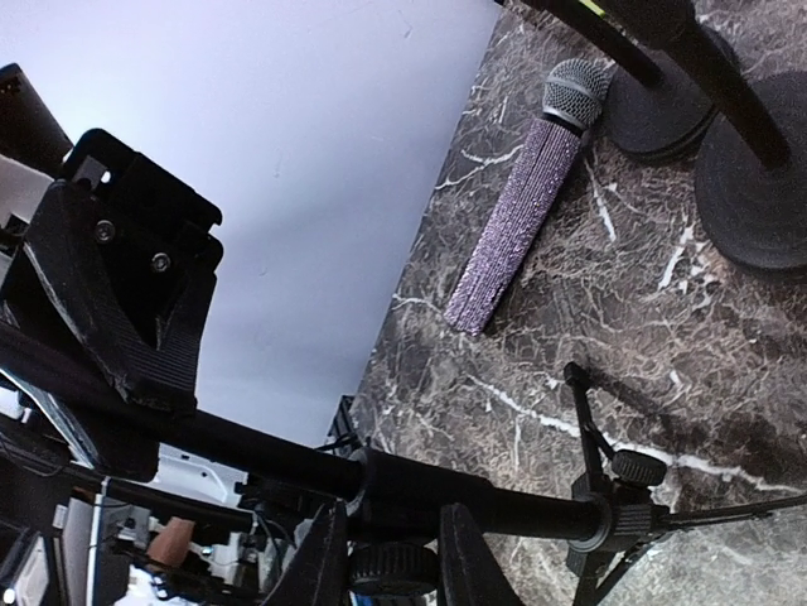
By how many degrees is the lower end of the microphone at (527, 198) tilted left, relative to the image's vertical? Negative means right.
26
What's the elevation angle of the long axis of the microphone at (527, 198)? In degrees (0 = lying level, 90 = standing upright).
3°
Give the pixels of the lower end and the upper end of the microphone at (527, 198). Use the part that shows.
(460, 330) and (589, 63)
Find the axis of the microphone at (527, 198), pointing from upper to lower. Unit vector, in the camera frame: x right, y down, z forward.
x=-0.38, y=0.83, z=0.40
